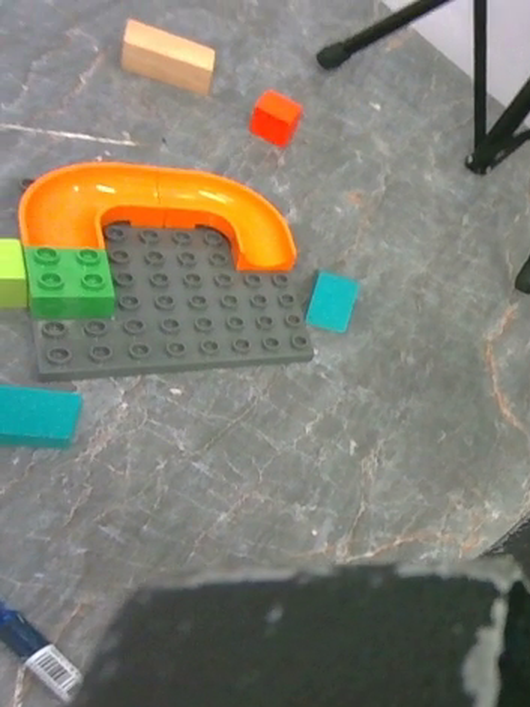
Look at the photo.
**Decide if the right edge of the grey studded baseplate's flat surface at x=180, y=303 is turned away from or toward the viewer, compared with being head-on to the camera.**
away

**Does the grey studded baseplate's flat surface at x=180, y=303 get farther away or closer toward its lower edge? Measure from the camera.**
closer

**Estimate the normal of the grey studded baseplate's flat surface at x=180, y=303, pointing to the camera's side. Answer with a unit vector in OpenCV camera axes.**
[0.19, -0.52, -0.83]

